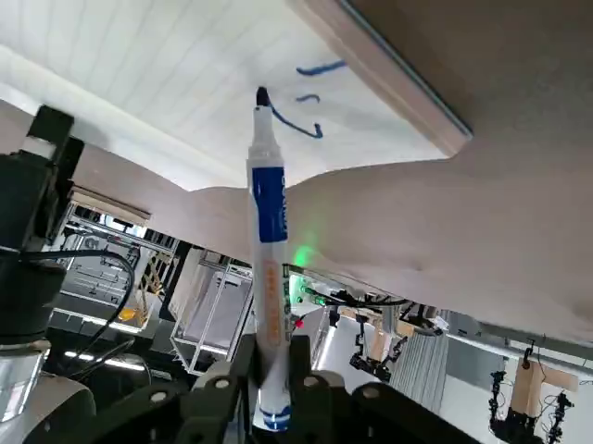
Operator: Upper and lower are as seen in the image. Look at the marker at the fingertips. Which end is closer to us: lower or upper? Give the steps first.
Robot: Ends: upper (261, 87); lower (279, 430)
Axis, lower to upper (right, down, forward): x=-0.04, y=-0.99, z=-0.16
Result: Upper.
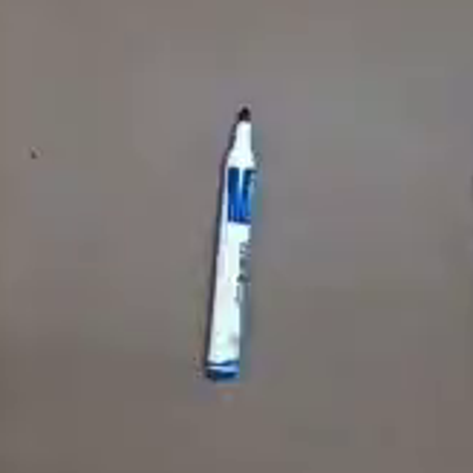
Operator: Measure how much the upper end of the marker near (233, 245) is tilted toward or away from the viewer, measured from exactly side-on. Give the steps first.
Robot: Ends: upper (245, 108); lower (221, 380)
Axis, lower to upper (right, down, forward): x=0.08, y=-1.00, z=0.04
Result: 2 deg away.
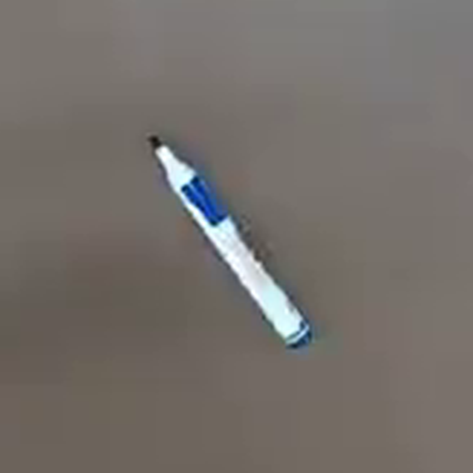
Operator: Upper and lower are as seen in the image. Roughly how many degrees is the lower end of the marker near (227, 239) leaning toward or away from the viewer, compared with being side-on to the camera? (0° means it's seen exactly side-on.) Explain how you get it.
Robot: Ends: lower (303, 345); upper (152, 135)
Axis, upper to lower (right, down, forward): x=0.58, y=0.80, z=0.16
Result: 9 deg away.
